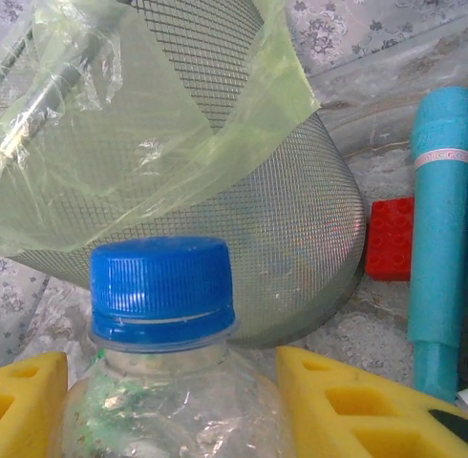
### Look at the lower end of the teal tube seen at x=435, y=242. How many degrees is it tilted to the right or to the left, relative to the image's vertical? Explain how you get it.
Ends: lower x=433, y=397; upper x=437, y=88
Result: Left by 1°.

